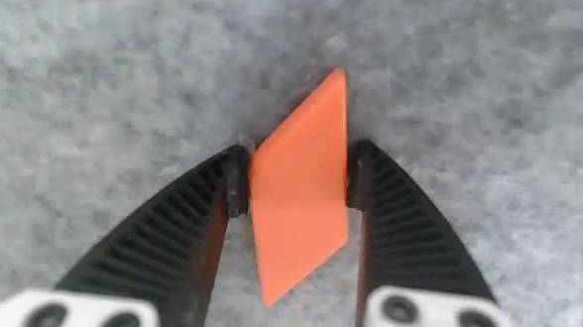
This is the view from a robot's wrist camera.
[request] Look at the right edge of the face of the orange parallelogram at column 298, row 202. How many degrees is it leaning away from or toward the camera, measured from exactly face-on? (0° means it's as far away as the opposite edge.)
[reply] 9 degrees away
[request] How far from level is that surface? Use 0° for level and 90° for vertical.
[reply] 7 degrees
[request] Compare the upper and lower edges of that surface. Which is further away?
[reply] Lower
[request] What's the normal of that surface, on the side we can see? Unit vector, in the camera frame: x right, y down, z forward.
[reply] x=0.11, y=0.56, z=-0.82
